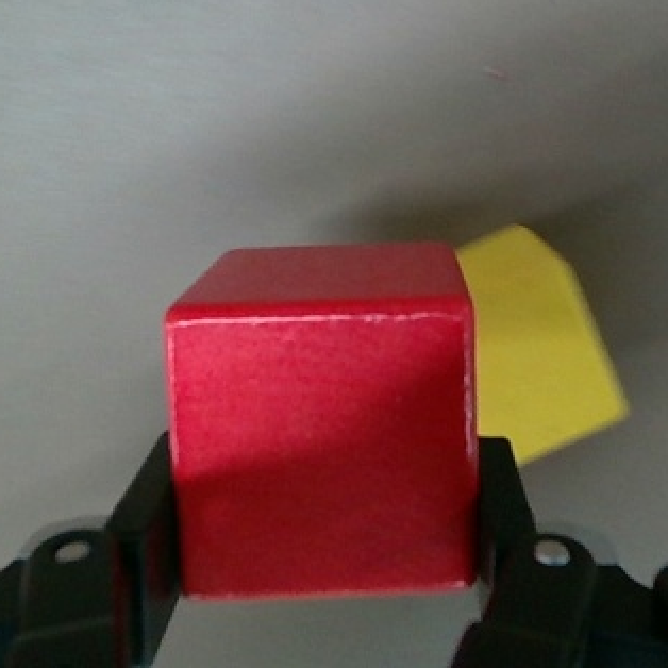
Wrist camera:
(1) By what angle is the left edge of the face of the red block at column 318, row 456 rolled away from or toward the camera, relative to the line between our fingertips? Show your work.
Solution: Normal (right, down, forward): (-0.05, 0.27, -0.96)
Line between the fingertips: (1.00, -0.01, -0.07)
Result: toward by 1 degree
